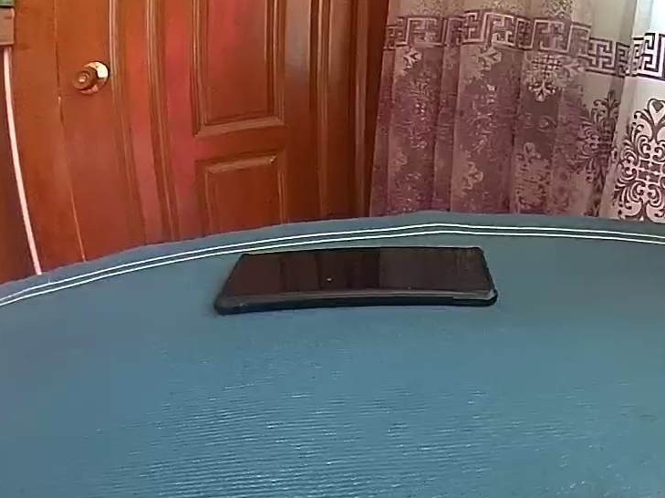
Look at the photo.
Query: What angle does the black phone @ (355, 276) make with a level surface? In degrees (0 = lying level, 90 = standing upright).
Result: 1°
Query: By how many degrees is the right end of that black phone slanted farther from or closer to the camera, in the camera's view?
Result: 5° closer
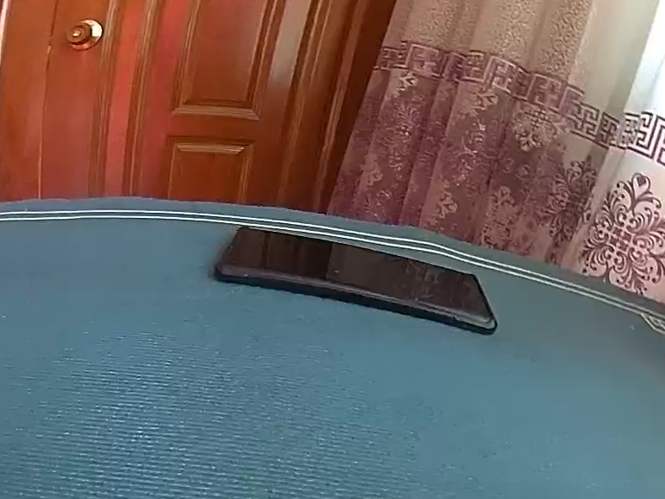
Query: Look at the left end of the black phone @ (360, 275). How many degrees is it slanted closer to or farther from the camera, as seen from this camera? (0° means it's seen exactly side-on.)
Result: 4° closer
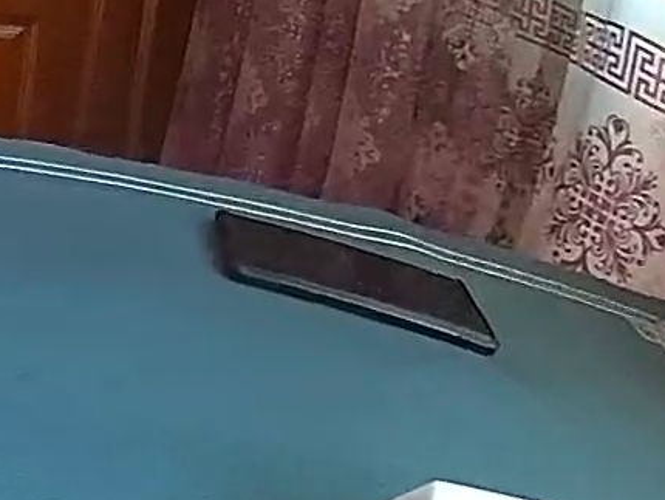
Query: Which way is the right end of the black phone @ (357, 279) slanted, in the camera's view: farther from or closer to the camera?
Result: farther
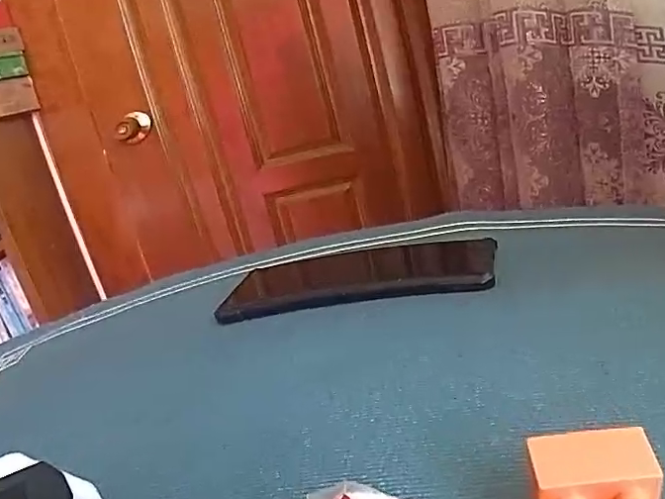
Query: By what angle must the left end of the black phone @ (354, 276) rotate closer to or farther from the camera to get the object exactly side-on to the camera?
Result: turn it 13° closer to the camera
